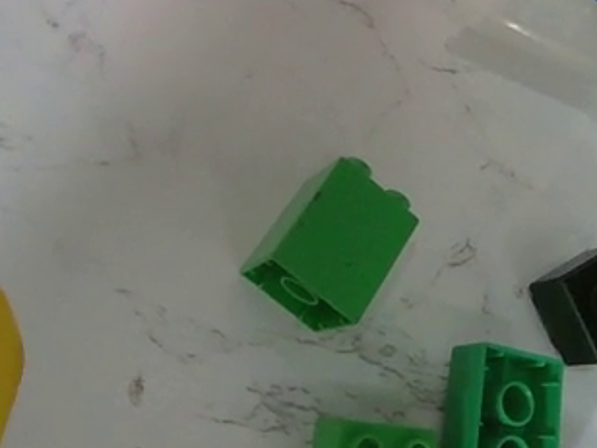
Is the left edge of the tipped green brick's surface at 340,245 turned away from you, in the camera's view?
Nope.
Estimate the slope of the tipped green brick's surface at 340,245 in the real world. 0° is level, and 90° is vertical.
0 deg.
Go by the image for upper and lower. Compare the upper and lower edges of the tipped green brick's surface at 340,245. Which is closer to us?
The lower edge.
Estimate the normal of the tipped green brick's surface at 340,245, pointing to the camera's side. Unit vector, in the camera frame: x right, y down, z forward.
x=0.34, y=-0.19, z=-0.92
